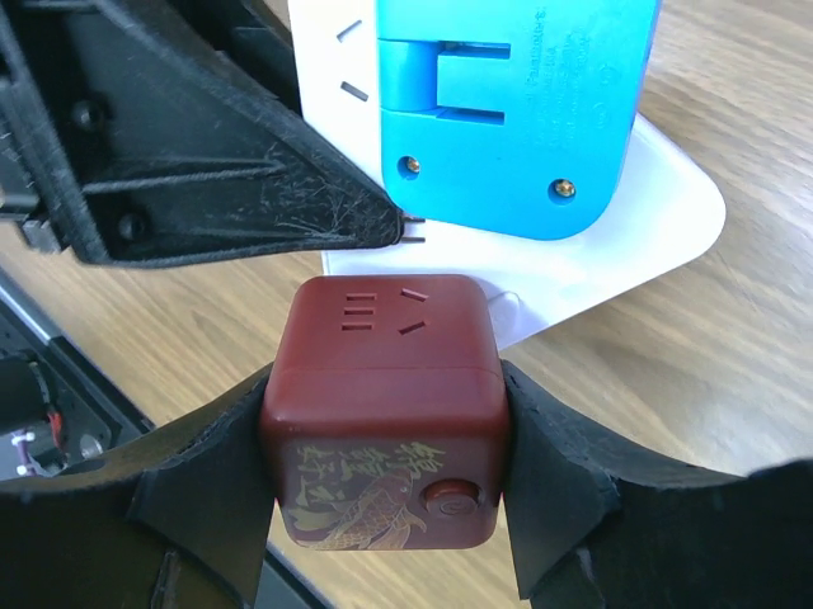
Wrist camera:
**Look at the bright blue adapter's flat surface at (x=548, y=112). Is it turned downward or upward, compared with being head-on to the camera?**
down

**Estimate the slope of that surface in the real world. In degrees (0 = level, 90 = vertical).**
18°

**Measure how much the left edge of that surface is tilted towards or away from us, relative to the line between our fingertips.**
25° away

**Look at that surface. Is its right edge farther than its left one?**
no

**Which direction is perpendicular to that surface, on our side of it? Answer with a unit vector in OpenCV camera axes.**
(-0.42, 0.50, -0.76)

